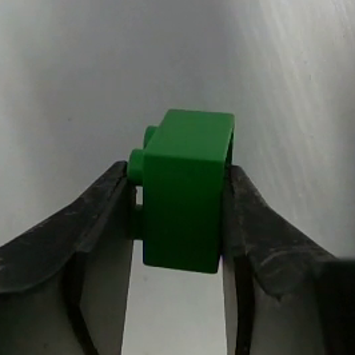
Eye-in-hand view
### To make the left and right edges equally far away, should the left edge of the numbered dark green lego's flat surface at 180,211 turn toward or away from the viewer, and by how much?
Turn it toward the viewer by 11 degrees.

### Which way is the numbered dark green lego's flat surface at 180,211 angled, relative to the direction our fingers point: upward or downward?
Up.

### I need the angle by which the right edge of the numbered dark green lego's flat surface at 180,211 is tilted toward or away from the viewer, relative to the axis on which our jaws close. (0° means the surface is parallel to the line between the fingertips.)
Toward by 8 degrees.

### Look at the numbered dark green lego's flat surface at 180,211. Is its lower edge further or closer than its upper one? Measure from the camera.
Further.

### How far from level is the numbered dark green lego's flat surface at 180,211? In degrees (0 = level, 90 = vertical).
1 degree.

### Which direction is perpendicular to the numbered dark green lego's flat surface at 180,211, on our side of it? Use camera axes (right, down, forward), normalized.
[-0.18, 0.39, -0.90]

